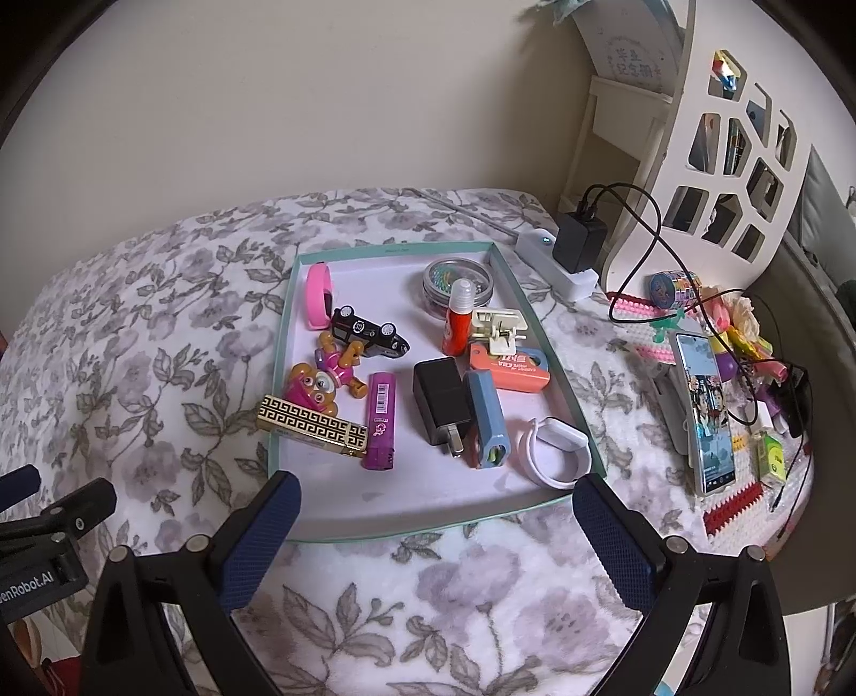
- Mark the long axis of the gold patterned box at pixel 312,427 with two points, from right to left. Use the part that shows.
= 368,446 and 257,407
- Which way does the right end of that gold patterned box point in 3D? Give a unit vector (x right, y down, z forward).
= x=0.88, y=0.38, z=0.30
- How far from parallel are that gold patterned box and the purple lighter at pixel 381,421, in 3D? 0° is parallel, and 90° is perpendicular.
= 82 degrees
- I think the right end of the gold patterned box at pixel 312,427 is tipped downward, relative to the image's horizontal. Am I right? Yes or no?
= Yes
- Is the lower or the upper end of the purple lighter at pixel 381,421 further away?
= The upper end
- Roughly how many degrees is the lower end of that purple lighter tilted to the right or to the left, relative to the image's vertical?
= 2 degrees to the left
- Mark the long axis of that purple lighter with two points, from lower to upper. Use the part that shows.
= 380,471 and 383,372
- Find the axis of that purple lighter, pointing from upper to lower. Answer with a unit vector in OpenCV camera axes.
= x=0.04, y=0.77, z=-0.64
